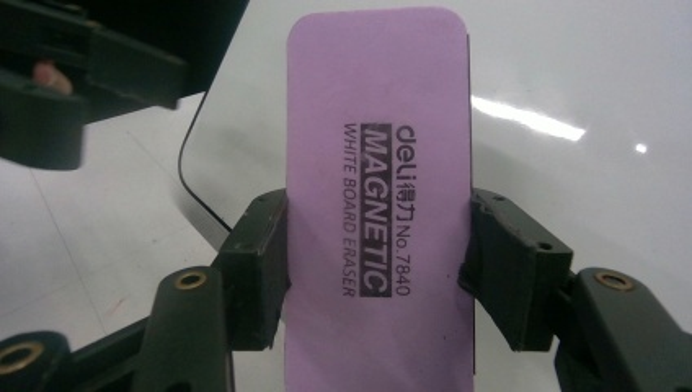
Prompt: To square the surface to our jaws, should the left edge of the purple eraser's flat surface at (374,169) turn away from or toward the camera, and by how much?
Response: Turn it toward the camera by 6°

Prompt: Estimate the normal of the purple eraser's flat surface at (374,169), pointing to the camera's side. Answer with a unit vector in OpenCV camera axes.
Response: x=-0.09, y=0.01, z=-1.00

